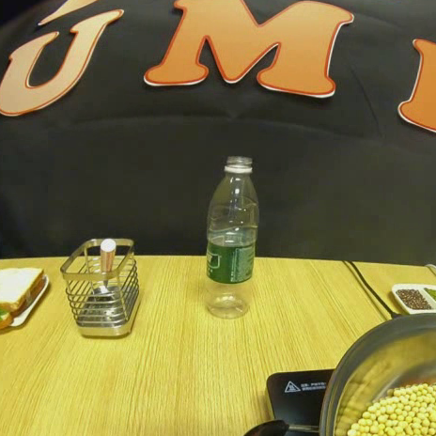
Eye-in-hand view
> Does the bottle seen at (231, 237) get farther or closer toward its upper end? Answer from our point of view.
Closer.
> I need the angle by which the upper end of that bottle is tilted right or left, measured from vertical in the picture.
6° right.
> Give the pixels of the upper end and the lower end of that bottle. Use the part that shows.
(242, 156) and (225, 318)
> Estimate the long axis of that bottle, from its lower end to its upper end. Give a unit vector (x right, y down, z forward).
[0.08, -0.99, -0.15]
